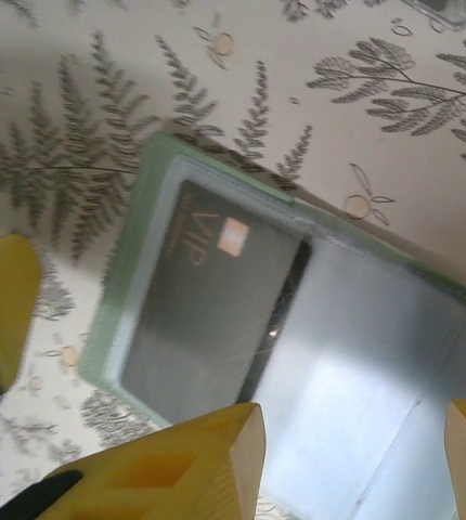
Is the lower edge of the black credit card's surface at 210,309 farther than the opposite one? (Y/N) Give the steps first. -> Normal (right, down, forward): (-0.56, 0.10, -0.82)
Result: Y
